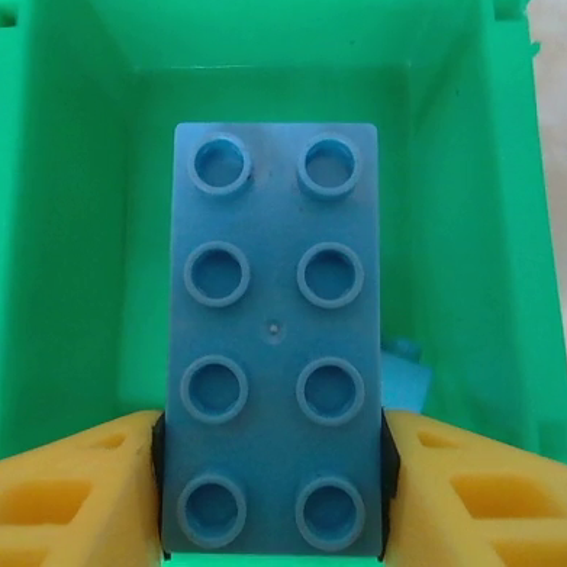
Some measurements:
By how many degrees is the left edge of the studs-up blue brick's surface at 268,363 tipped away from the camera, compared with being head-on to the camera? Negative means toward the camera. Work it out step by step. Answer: Normal (right, down, forward): x=0.00, y=-0.04, z=-1.00
Result: 2
